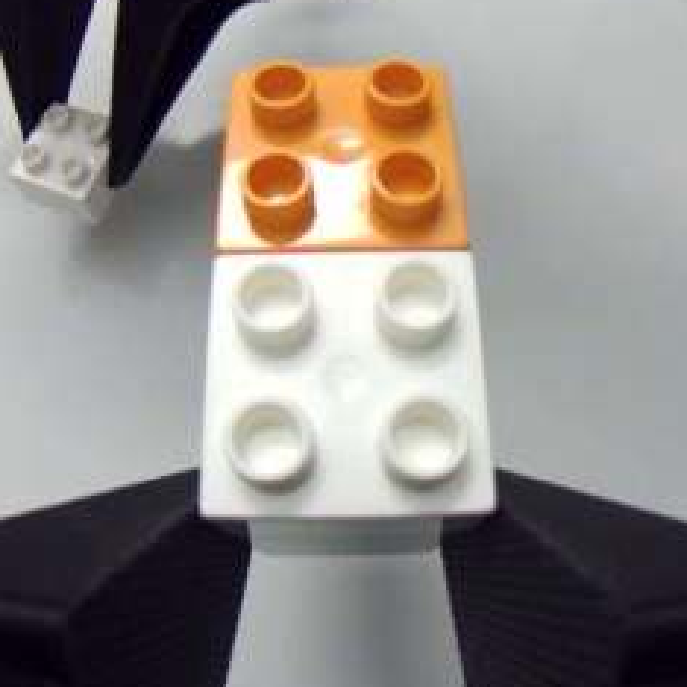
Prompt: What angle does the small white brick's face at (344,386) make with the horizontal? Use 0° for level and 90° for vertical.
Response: 9 degrees

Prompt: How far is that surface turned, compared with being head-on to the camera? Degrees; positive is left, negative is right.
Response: 1

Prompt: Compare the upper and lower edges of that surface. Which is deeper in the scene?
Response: upper

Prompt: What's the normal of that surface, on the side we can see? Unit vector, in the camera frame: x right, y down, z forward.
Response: [-0.01, -0.43, -0.90]

